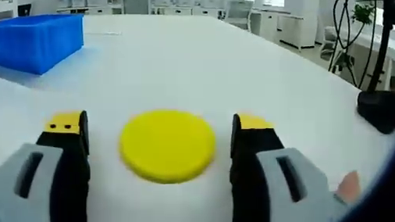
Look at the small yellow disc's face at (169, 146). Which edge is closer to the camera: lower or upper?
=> The lower edge.
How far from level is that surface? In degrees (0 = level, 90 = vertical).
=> 4 deg.
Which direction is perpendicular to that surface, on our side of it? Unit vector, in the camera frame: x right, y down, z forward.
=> [0.12, -0.74, -0.67]
